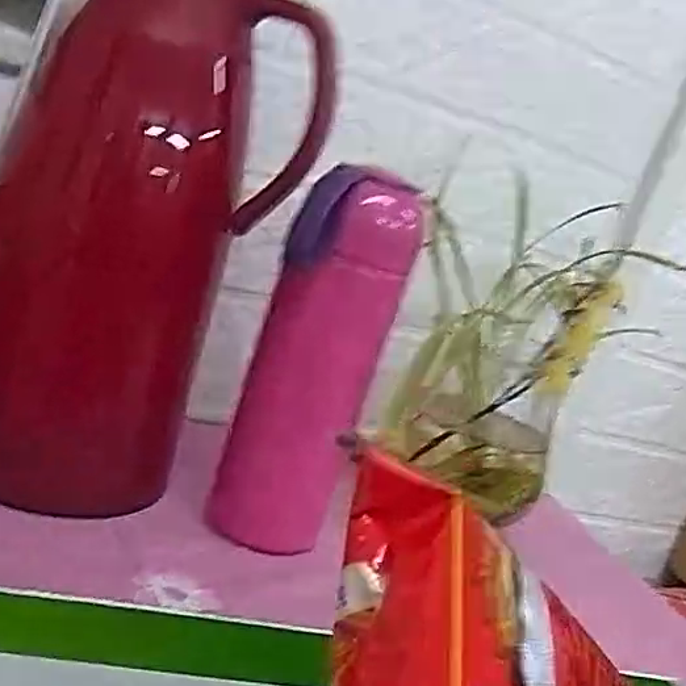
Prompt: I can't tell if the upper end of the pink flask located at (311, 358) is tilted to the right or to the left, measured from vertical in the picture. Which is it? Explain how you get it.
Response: Ends: upper (374, 169); lower (254, 549)
Result: right

